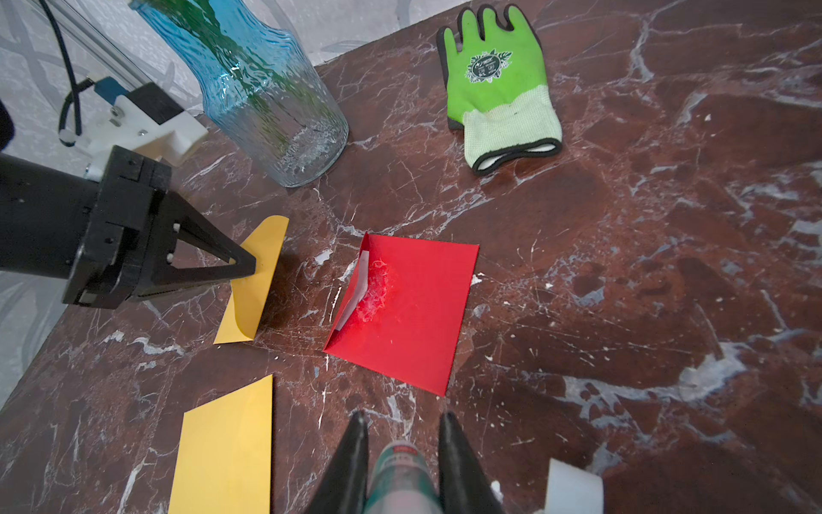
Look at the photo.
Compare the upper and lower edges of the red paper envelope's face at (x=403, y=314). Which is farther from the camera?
Upper.
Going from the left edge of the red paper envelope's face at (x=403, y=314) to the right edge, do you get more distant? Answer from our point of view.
Nope.
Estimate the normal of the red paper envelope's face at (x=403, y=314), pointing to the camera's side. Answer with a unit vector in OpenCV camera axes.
(-0.35, -0.46, -0.82)
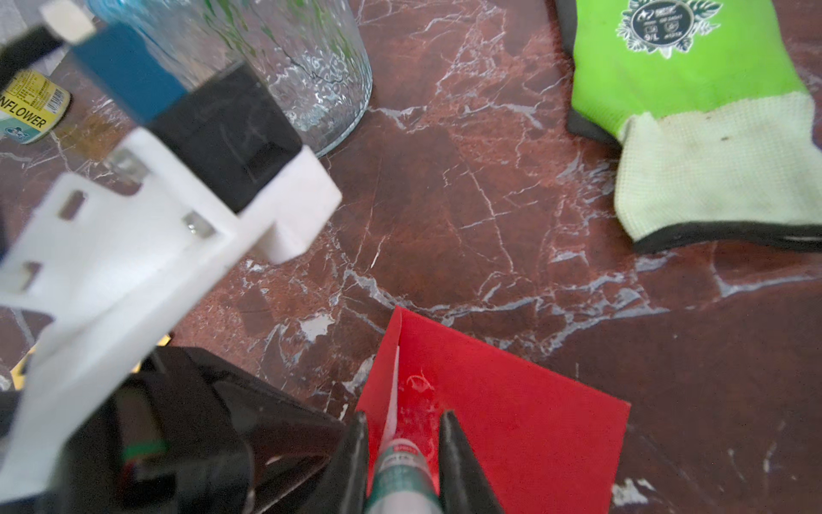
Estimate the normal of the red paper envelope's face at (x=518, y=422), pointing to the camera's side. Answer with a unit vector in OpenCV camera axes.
(-0.28, -0.30, -0.91)
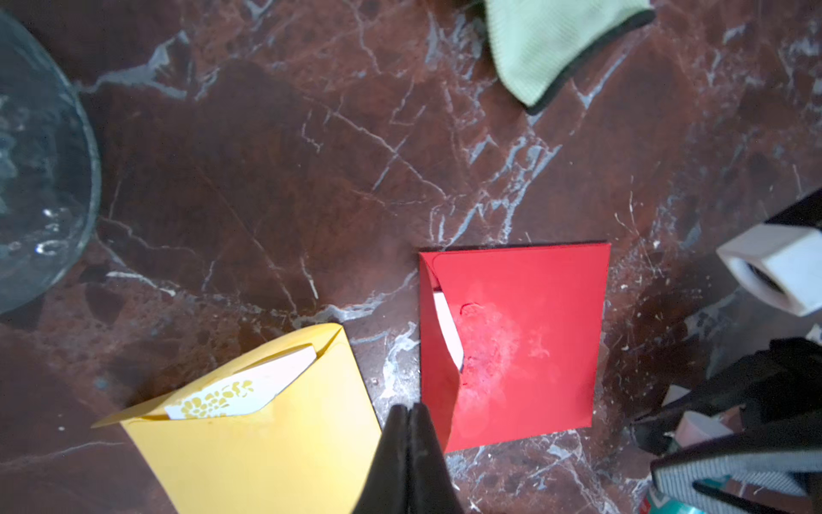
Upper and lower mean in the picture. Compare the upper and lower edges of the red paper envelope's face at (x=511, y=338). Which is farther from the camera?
Lower.
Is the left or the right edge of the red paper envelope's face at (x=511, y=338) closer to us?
Left.
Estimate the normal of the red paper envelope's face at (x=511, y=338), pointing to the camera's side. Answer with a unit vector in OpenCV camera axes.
(0.19, 0.17, -0.97)
